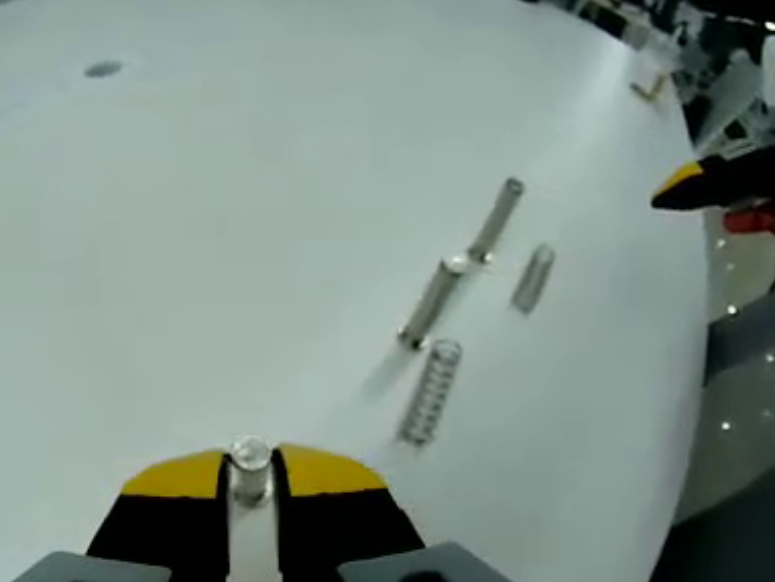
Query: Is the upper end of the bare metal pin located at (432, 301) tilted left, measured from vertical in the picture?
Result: no
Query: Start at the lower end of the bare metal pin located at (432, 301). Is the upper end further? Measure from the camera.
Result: no
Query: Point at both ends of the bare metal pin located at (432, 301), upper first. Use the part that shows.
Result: (457, 257) and (406, 345)
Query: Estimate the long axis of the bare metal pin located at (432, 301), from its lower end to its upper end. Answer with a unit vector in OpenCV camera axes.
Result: x=0.27, y=-0.61, z=-0.75
